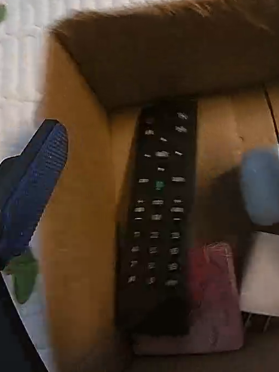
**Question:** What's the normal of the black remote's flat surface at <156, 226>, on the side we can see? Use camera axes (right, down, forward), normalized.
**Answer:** (-0.29, -0.29, -0.91)

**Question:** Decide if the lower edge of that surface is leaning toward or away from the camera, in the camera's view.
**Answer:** toward

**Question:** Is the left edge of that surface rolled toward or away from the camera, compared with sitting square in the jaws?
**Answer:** away

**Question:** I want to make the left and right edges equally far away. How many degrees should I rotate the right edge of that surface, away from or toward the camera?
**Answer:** turn it away from the camera by 15 deg

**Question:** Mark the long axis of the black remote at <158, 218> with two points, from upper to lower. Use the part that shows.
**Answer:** <170, 98> and <145, 334>

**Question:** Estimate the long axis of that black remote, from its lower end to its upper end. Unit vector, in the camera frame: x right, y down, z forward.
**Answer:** (0.13, -0.96, 0.26)

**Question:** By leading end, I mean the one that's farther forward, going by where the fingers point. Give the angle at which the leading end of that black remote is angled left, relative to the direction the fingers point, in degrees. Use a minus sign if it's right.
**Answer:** -6

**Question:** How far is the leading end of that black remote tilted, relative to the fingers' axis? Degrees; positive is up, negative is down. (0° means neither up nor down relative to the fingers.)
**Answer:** 34

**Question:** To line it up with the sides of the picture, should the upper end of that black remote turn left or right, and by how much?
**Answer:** turn it left by 6 deg

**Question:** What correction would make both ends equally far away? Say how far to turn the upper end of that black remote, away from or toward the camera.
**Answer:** turn it toward the camera by 11 deg

